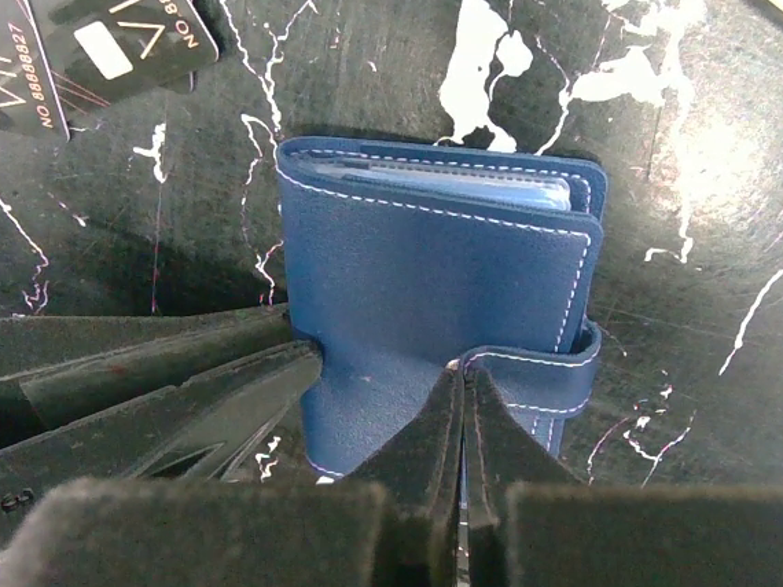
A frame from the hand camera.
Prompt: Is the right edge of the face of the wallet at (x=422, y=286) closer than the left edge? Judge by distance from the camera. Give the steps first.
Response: Normal (right, down, forward): x=-0.32, y=0.53, z=-0.78
Result: yes

